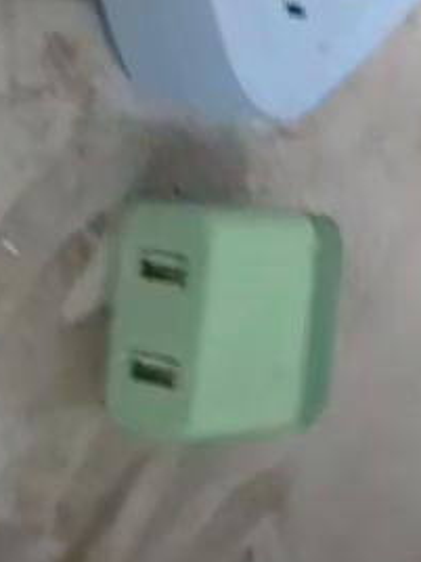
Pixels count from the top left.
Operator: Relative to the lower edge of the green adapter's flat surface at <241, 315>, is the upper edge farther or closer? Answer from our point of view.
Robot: closer
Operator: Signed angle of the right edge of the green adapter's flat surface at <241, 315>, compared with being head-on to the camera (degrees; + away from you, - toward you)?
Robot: 49
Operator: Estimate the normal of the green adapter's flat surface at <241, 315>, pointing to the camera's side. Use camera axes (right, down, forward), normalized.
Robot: [0.73, 0.15, -0.67]
